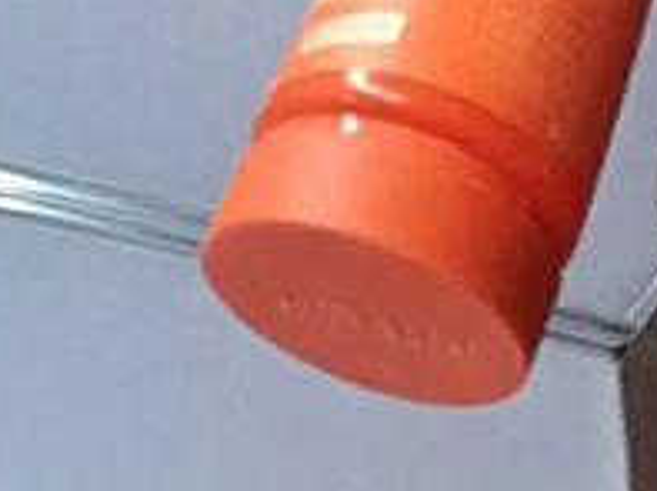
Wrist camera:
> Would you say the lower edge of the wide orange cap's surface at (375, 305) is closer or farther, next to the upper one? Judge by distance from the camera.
farther
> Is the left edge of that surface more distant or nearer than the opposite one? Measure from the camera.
more distant
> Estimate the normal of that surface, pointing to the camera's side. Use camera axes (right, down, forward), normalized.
x=-0.36, y=0.78, z=-0.52
